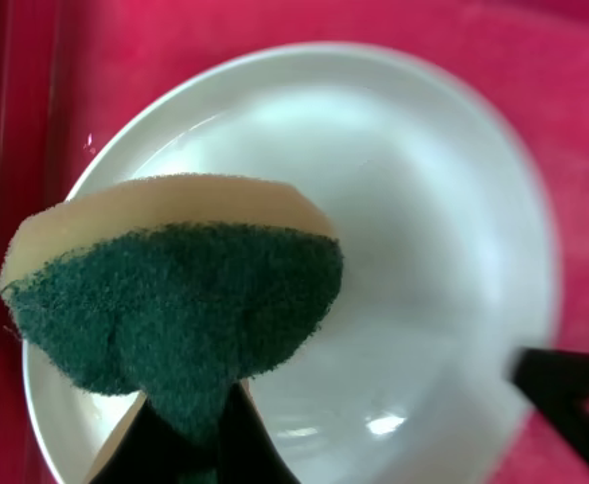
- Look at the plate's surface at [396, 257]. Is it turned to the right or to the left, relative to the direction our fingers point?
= right
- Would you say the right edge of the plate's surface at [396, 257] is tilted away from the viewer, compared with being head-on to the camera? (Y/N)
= Y
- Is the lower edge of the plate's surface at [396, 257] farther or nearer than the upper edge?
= farther
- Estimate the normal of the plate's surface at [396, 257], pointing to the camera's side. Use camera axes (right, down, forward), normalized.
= x=0.38, y=0.19, z=-0.90
